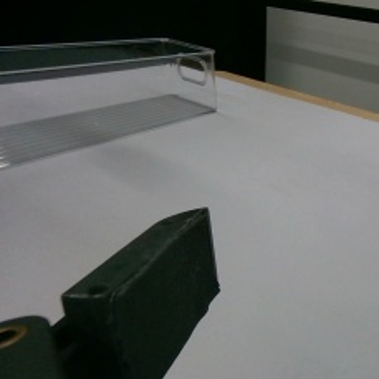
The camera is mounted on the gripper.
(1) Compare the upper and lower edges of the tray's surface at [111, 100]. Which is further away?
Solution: The lower edge
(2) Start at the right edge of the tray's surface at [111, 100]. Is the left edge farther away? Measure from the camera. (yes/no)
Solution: No
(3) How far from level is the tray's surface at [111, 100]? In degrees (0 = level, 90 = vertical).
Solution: 85 deg
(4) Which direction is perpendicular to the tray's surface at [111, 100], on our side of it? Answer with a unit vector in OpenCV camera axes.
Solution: (0.59, 0.40, -0.70)
